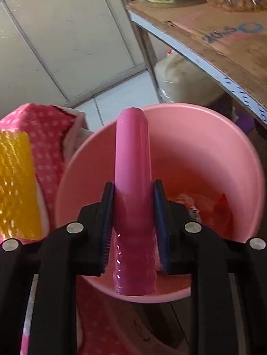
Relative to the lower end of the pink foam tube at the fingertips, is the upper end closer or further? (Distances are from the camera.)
further

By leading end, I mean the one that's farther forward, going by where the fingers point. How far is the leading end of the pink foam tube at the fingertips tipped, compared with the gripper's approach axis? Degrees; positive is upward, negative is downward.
45

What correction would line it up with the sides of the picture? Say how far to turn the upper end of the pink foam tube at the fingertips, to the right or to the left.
turn it 1 degree to the left

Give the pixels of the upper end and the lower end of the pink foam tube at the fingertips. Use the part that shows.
(134,108) and (132,295)

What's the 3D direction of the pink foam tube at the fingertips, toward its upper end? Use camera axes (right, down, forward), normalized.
(0.01, -0.95, 0.30)

